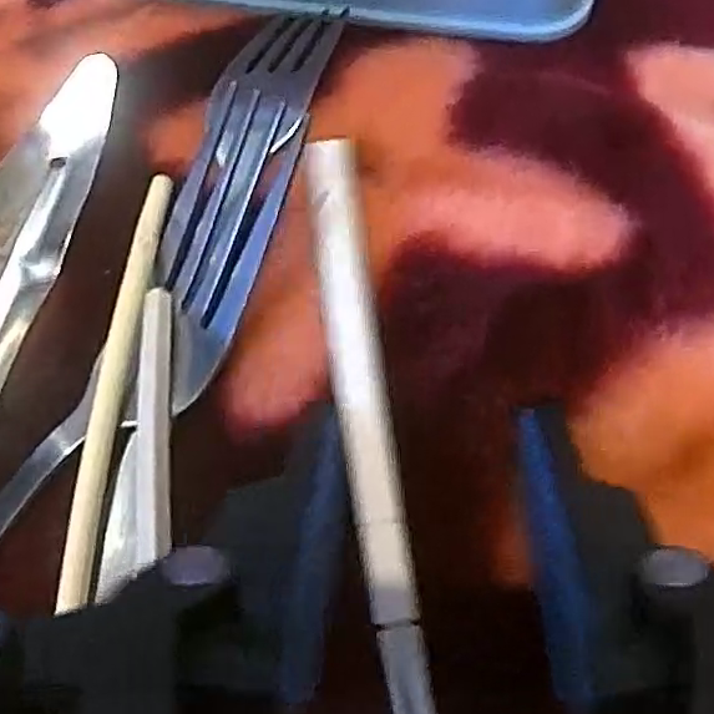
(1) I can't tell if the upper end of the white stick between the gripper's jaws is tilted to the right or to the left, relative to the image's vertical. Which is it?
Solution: to the left
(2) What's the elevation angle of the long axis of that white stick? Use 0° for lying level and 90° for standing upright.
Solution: 1 degree
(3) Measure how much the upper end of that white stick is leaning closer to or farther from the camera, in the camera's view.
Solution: 27 degrees farther from the camera
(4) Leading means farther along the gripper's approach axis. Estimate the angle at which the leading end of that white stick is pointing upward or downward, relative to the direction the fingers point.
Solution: 40 degrees upward
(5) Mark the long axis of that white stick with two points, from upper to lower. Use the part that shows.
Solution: x=324, y=141 and x=399, y=625
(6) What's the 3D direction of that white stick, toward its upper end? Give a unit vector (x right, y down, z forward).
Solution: (-0.13, -0.89, 0.44)
